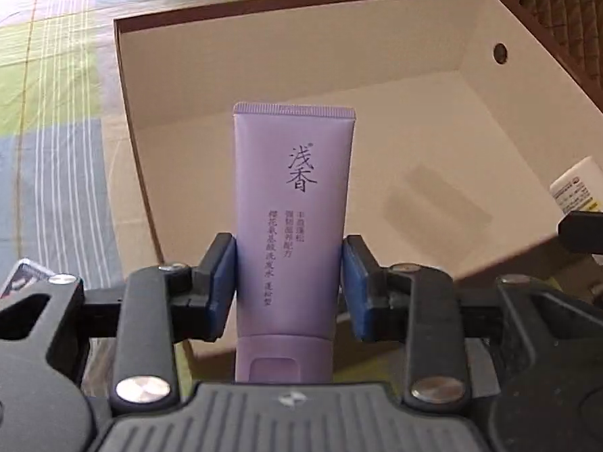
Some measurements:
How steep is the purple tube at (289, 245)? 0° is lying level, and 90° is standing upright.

33°.

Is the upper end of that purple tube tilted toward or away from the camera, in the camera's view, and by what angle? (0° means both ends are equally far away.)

Toward by 5°.

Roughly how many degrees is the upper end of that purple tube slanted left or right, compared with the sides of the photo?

Right by 2°.

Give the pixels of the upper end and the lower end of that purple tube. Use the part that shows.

(295, 105) and (283, 384)

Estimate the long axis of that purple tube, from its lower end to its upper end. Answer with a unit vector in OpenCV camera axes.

(0.04, -1.00, -0.04)

